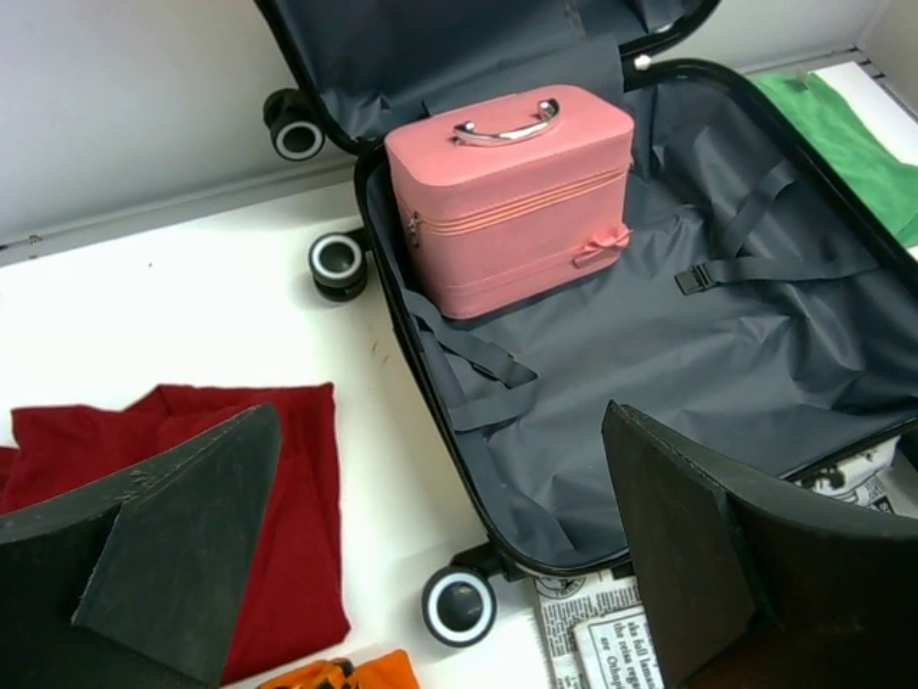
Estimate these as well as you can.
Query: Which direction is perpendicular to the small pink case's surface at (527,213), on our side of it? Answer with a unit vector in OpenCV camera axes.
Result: x=0.39, y=0.62, z=-0.69
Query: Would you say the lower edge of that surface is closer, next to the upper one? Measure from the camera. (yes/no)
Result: No
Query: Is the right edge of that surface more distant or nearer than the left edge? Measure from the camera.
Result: More distant
